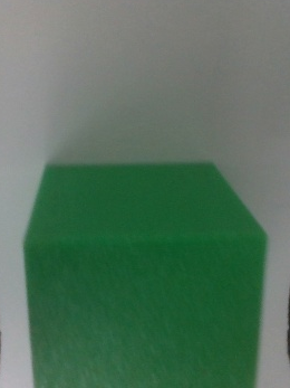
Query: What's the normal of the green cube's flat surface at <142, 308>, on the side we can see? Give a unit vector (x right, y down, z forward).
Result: [0.10, 0.27, -0.96]
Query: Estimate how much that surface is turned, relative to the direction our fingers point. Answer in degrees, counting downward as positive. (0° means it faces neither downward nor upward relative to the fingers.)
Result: -6
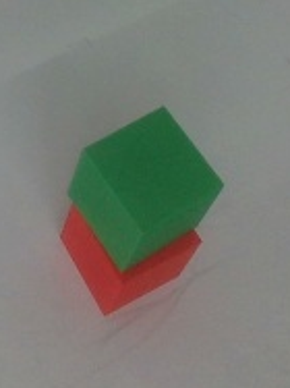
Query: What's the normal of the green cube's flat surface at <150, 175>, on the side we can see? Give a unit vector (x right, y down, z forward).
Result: [0.16, -0.35, -0.92]
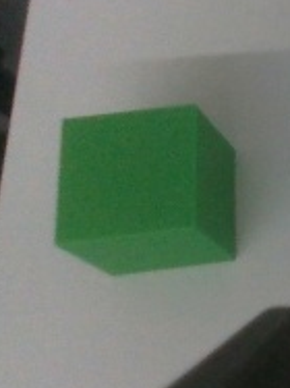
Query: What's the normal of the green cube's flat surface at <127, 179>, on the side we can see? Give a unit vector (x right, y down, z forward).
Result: [-0.34, -0.27, -0.90]
